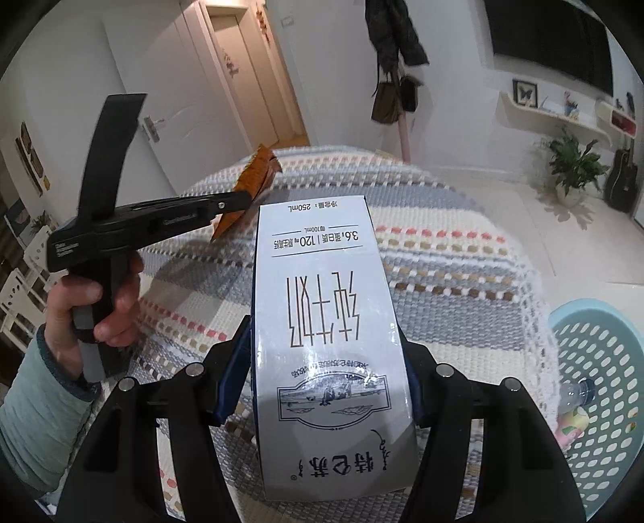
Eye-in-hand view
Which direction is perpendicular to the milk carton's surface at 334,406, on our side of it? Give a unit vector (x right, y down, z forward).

(-0.05, -0.62, -0.78)

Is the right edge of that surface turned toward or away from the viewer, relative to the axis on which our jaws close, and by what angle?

Toward by 3°

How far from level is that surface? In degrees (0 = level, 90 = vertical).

10°

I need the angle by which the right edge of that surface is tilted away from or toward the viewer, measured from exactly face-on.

0°

